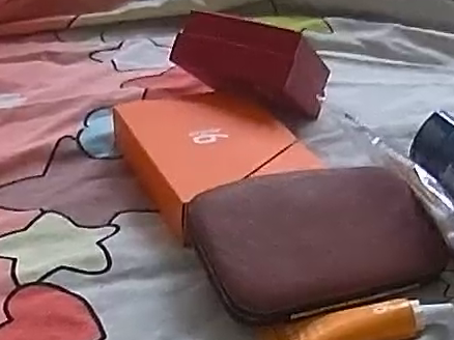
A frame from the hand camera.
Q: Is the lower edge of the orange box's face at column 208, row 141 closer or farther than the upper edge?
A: closer
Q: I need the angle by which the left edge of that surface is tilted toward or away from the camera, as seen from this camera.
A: toward by 8 deg
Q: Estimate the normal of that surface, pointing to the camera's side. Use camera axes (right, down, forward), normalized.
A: (0.08, -0.85, -0.52)
